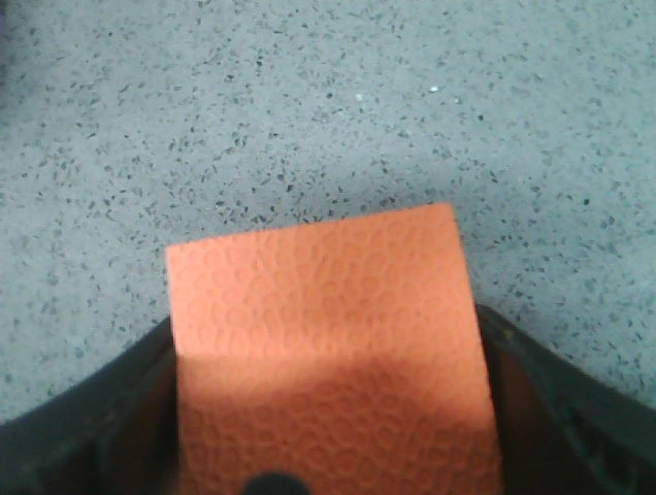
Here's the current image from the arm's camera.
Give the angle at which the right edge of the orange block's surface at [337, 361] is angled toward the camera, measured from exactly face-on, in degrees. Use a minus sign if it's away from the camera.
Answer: -3
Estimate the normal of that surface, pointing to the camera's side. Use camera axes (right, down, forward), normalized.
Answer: [0.04, -0.19, -0.98]
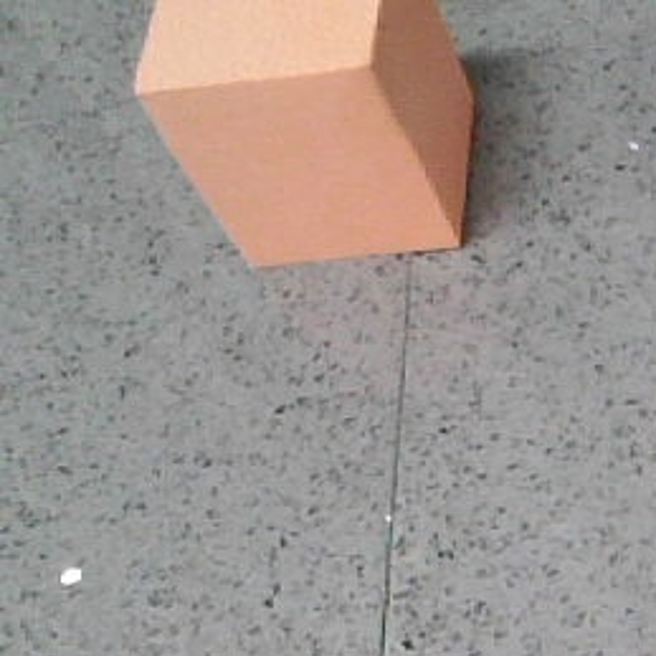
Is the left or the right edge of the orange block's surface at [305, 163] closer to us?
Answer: Right.
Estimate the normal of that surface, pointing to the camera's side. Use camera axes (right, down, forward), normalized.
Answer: [-0.12, 0.77, -0.62]
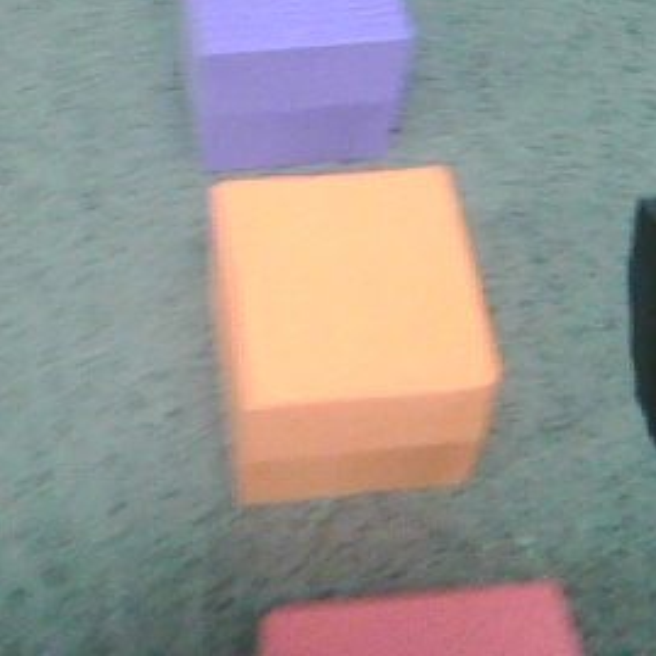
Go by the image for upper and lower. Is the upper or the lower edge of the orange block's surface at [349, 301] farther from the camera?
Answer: Upper.
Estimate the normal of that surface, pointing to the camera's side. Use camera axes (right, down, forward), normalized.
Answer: [0.08, -0.44, -0.89]
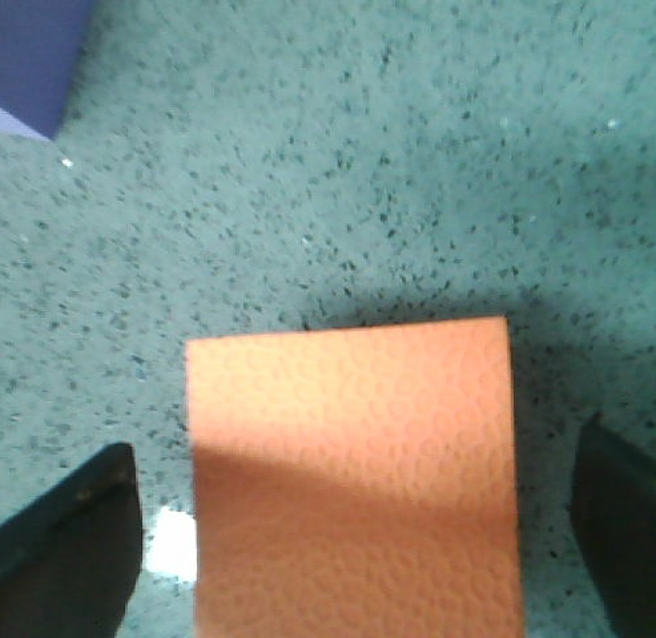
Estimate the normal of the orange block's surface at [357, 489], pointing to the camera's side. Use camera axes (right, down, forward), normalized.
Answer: [-0.21, -0.09, -0.97]
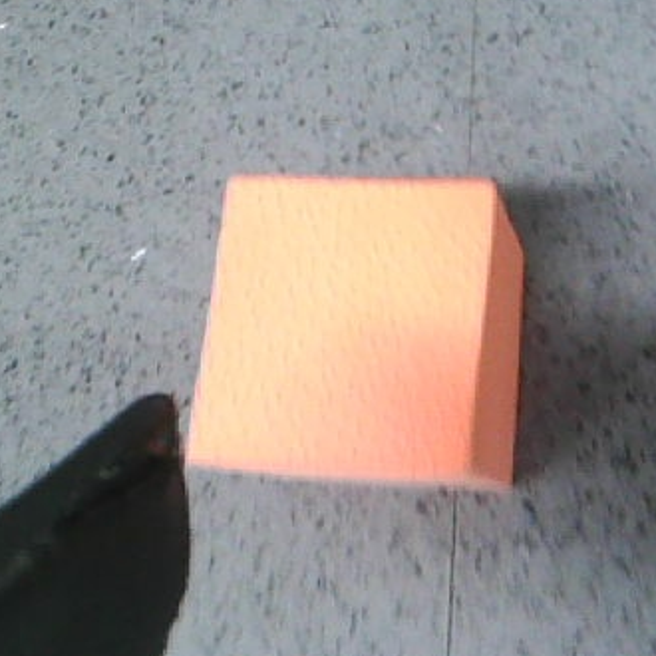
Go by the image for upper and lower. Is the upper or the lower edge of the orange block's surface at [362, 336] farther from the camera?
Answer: Upper.
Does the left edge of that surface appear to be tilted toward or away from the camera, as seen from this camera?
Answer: Away.
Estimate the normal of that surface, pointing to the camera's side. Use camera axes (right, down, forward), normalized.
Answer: [-0.26, -0.22, -0.94]
